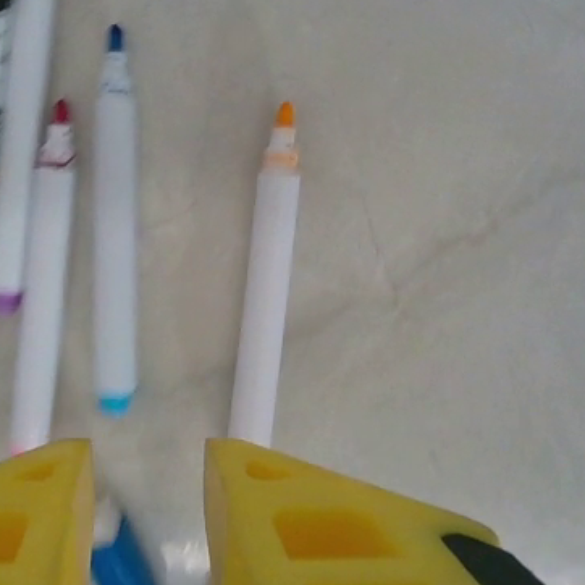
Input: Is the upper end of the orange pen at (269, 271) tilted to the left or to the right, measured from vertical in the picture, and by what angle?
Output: 7° right
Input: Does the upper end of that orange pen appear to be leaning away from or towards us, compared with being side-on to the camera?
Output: Towards
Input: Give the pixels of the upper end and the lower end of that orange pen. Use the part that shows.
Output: (290, 102) and (247, 442)
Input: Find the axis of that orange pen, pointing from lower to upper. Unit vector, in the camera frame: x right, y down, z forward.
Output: (0.13, -0.96, -0.25)
